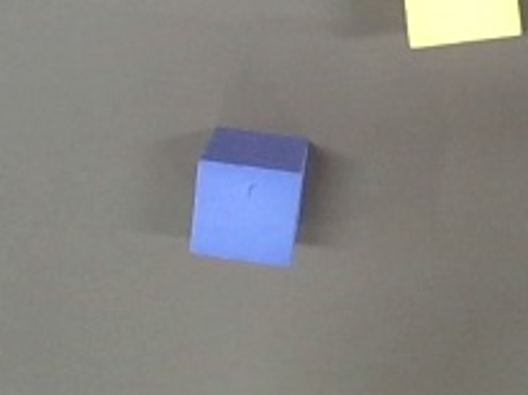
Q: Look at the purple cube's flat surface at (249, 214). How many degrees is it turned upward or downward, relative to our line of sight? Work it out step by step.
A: Normal (right, down, forward): (-0.11, 0.35, -0.93)
Result: downward by 21°
